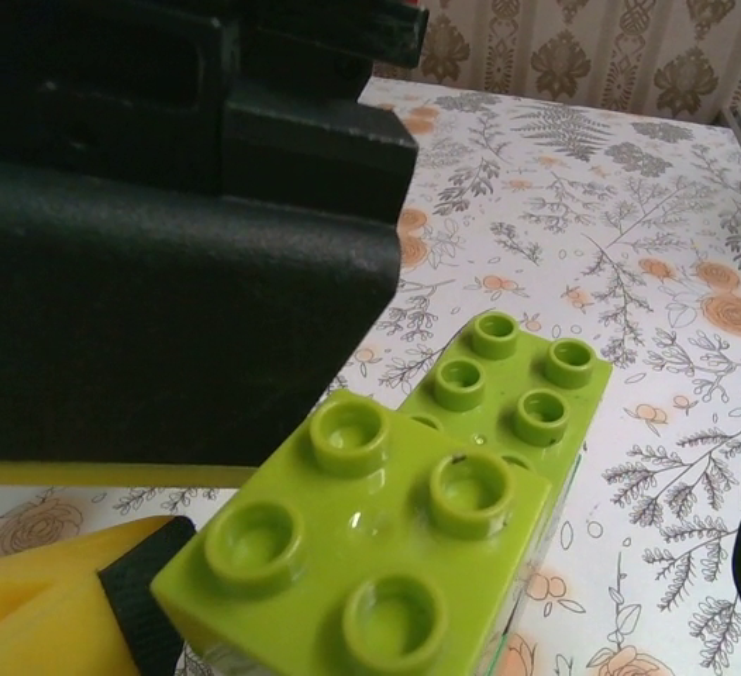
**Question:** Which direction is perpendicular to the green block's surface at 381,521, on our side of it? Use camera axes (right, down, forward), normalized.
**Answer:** (-0.04, -0.65, -0.76)

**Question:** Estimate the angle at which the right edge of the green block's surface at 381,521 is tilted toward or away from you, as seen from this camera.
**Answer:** toward by 2 degrees

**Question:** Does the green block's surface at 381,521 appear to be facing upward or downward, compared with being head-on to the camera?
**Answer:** up

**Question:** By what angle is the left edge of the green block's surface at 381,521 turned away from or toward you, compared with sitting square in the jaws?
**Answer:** toward by 6 degrees

